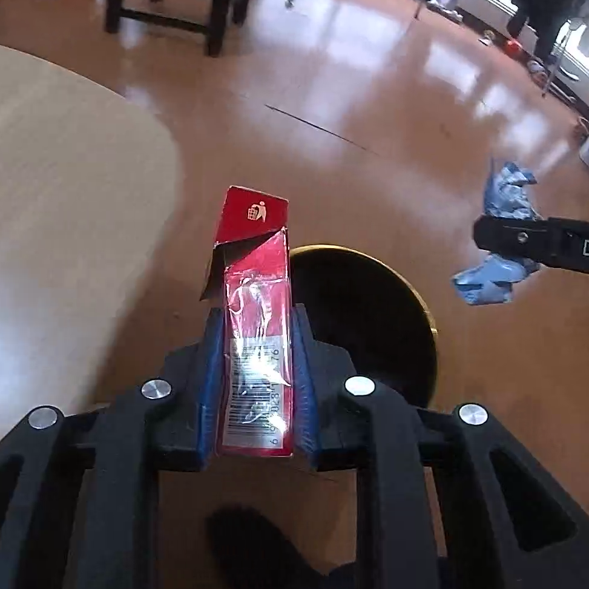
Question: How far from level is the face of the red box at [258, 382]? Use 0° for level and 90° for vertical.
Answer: 17 deg

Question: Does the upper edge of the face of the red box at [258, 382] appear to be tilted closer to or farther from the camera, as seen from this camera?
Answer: Farther

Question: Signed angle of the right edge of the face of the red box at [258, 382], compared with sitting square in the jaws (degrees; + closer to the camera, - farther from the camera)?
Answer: 4

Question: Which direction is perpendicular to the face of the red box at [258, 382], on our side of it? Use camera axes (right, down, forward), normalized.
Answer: [0.03, -0.53, -0.85]

